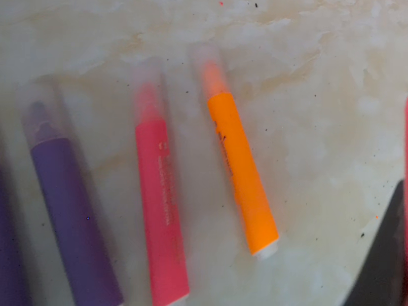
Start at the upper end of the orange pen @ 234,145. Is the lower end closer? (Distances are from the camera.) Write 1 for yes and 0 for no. 1
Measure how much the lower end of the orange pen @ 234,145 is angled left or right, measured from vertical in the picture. Right by 18 degrees.
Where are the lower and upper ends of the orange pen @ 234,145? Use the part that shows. 269,255 and 201,42
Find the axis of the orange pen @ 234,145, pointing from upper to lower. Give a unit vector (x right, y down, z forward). (0.33, 0.90, -0.30)
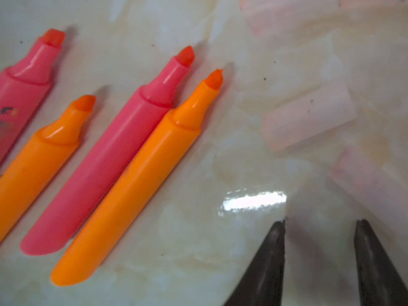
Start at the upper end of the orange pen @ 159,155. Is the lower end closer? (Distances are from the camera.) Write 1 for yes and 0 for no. 0
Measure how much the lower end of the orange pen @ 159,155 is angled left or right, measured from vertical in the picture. Left by 36 degrees.
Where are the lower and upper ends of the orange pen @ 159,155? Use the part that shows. 64,286 and 221,70
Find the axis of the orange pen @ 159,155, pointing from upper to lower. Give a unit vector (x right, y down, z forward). (-0.50, 0.70, 0.51)
